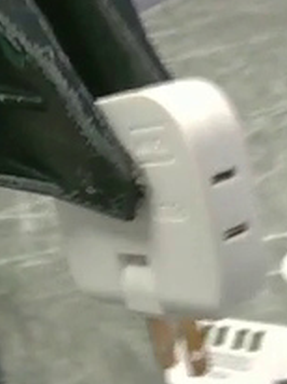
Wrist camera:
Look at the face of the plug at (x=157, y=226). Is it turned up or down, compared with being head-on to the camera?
down
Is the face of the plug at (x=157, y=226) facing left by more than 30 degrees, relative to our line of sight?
yes
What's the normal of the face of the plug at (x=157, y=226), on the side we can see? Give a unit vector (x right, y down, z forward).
x=-0.75, y=0.26, z=-0.61
